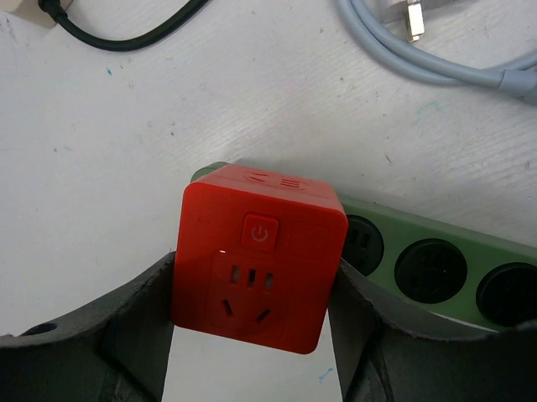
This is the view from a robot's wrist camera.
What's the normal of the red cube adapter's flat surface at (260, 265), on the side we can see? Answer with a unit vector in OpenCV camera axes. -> [-0.08, 0.17, -0.98]
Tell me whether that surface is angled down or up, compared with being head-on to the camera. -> down
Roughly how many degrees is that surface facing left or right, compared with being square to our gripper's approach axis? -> left by 6°
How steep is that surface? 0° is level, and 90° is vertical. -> 8°
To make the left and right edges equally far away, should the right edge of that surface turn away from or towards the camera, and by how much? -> turn it away from the camera by 7°
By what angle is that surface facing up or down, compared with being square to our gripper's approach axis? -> up by 38°
